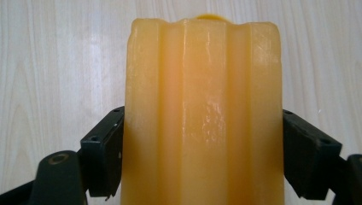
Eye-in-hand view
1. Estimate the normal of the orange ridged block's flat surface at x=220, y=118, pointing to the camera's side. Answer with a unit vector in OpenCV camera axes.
(0.08, -0.06, -0.99)
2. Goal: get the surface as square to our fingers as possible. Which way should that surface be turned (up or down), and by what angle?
turn it down by 21°
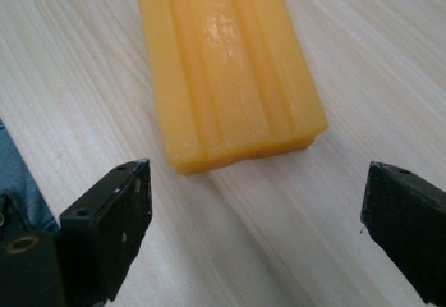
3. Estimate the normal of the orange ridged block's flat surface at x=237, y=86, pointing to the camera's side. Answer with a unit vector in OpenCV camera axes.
(0.01, -0.24, -0.97)
